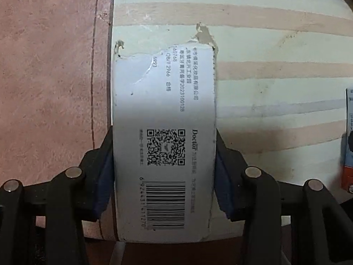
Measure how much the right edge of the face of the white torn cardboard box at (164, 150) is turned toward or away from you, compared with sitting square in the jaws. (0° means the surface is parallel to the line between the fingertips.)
2 degrees toward
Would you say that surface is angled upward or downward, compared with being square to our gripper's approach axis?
up
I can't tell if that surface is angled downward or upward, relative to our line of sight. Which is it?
down
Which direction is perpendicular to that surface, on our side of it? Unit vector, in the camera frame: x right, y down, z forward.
x=0.05, y=0.15, z=-0.99
